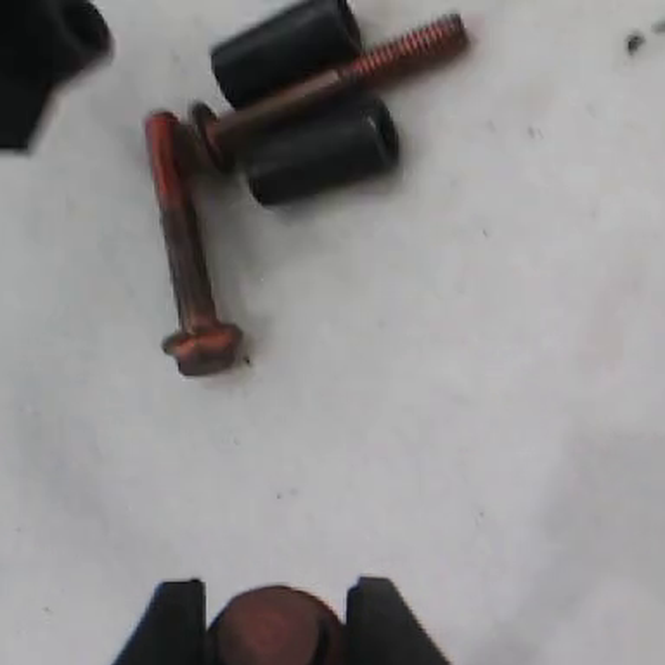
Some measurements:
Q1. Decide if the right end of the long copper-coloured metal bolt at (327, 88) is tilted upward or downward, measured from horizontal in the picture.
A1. up

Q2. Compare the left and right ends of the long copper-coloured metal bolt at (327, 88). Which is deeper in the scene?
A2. left

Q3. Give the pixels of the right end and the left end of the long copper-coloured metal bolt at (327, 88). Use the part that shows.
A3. (465, 28) and (198, 144)

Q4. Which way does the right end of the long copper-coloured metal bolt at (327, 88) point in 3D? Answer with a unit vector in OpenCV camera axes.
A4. (0.91, -0.28, -0.29)

